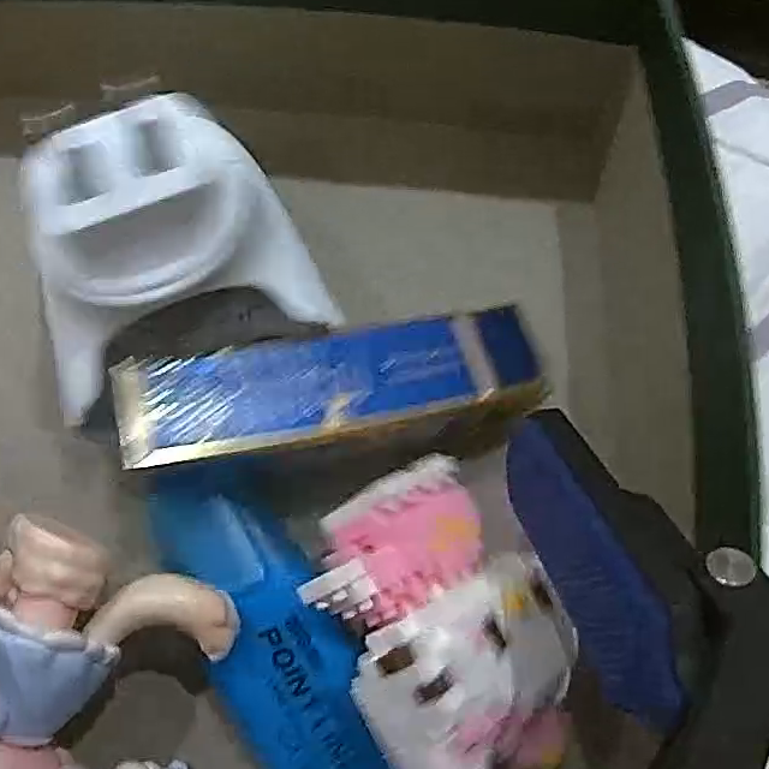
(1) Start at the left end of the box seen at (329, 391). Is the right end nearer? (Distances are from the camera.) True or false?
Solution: false
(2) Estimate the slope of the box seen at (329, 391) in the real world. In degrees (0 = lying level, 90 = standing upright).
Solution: 9°
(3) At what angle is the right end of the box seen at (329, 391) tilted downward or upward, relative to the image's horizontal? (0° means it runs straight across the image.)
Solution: 9° upward
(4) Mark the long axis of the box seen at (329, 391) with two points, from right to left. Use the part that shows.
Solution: (540, 354) and (116, 419)
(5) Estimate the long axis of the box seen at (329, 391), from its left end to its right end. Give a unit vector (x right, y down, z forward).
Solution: x=0.94, y=-0.15, z=0.31
